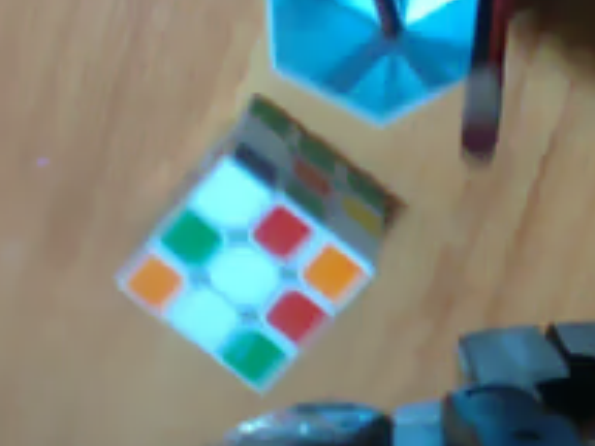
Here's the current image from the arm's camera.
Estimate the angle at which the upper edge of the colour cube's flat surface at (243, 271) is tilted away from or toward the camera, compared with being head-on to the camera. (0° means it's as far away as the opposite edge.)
Toward by 26°.

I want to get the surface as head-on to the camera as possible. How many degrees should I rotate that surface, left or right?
Turn it right by 9°.

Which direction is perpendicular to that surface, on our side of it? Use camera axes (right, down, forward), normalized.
x=-0.11, y=0.41, z=-0.91

